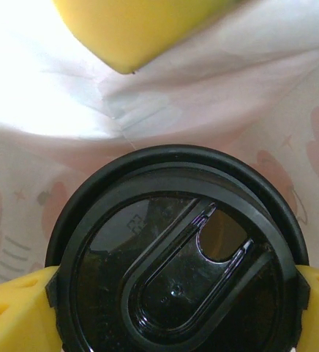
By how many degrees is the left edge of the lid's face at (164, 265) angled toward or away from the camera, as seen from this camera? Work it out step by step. Normal (right, down, forward): (-0.04, -0.02, -1.00)
Result: away from the camera by 1 degree
